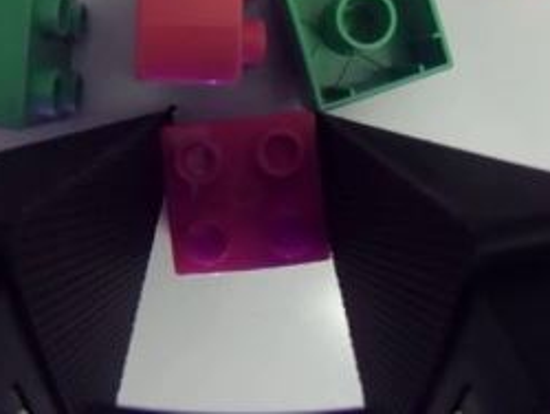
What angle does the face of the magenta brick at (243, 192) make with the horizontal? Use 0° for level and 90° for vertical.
5°
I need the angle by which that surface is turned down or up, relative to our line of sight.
Down by 10°
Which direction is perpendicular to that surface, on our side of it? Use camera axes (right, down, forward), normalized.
(0.05, 0.21, -0.98)
